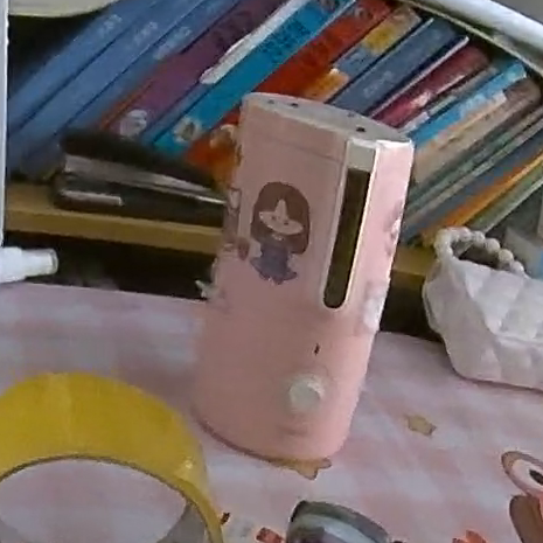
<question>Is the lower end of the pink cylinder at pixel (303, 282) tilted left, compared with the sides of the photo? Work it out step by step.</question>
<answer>Ends: lower (259, 455); upper (336, 107)
Result: yes</answer>
